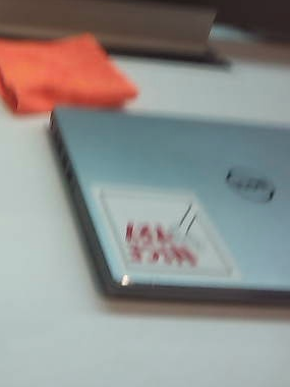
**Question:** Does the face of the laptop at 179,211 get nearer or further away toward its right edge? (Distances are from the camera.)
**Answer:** Further away.

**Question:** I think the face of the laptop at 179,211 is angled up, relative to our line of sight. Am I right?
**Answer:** Yes.

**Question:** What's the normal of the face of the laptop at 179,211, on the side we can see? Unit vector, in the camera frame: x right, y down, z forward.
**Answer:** x=0.33, y=-0.75, z=-0.57

